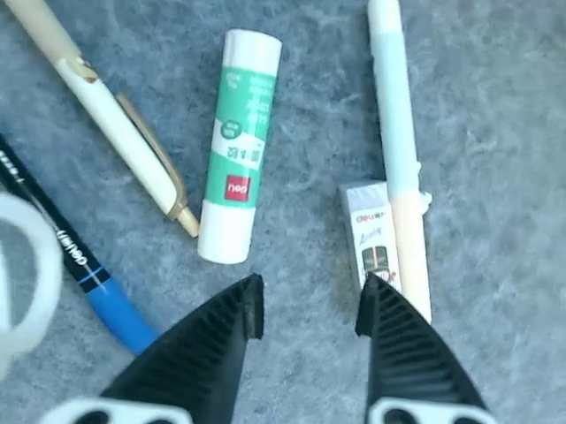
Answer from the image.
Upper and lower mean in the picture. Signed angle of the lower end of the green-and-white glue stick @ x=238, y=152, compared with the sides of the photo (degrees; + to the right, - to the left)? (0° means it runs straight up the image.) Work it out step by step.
Ends: lower x=222, y=263; upper x=255, y=31
Result: -8
